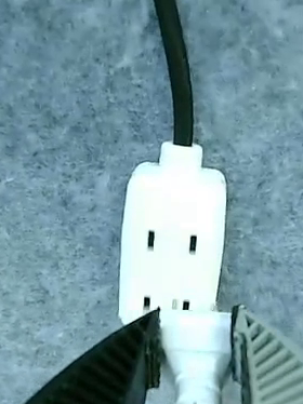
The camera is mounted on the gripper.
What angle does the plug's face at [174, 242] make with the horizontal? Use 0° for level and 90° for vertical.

19°

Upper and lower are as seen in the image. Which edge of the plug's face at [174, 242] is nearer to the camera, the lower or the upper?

The upper edge

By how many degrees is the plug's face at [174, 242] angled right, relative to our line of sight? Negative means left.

-4

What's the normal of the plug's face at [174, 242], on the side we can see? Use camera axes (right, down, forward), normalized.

[-0.11, 0.07, -0.99]

